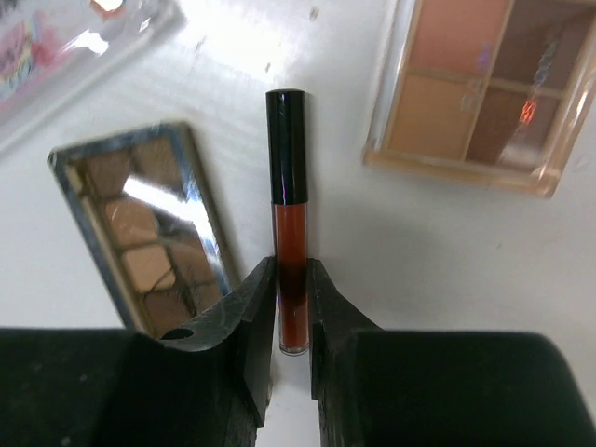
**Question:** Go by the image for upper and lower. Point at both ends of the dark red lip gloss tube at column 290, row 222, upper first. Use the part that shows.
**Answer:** column 286, row 89 and column 294, row 355

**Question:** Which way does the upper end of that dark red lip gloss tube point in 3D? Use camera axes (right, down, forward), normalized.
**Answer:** x=-0.02, y=-0.95, z=-0.33

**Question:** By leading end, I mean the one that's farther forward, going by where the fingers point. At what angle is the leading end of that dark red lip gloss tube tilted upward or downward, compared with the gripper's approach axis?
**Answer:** 59 deg up.

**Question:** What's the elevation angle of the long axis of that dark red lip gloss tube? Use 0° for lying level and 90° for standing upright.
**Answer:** 1 deg.

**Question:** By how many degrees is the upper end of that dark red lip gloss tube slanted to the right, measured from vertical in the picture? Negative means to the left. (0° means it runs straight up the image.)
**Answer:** -2

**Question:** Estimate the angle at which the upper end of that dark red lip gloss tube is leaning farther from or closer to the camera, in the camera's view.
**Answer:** 21 deg closer.

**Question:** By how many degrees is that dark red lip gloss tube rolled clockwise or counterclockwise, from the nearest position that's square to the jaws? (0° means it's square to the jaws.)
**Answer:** 1 deg CCW.

